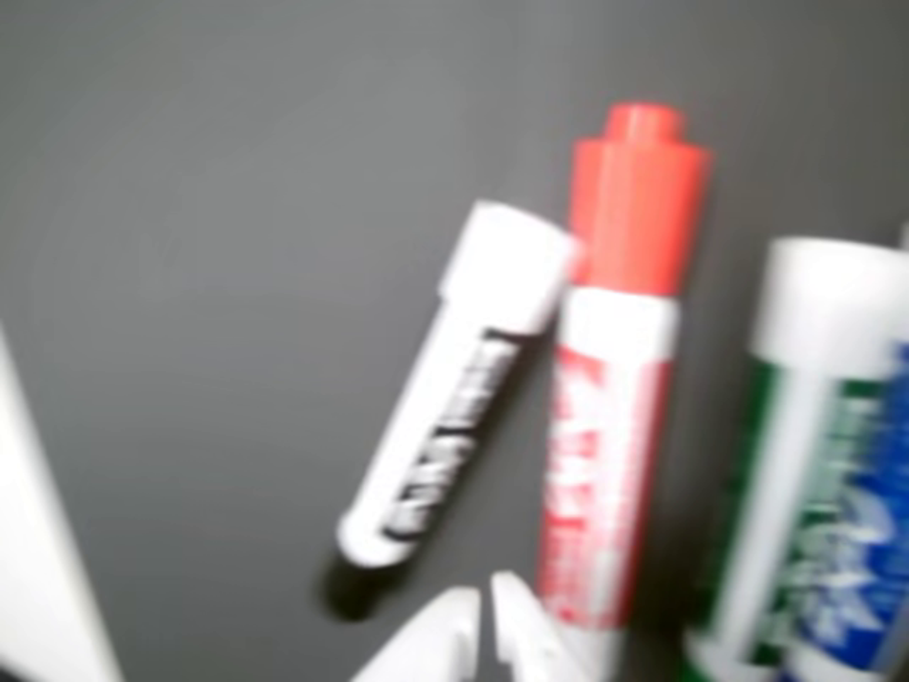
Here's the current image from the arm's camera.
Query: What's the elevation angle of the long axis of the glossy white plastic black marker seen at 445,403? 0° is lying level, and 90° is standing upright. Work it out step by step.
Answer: Ends: lower 347,611; upper 533,215
Axis, upper to lower (right, down, forward): x=-0.38, y=0.84, z=0.39
Up: x=-0.33, y=0.31, z=-0.89
Result: 2 deg
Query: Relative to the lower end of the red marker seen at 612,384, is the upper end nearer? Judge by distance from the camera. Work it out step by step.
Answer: Ends: upper 652,103; lower 572,672
Axis, lower to upper (right, down, forward): x=0.04, y=-0.96, z=-0.26
Result: yes
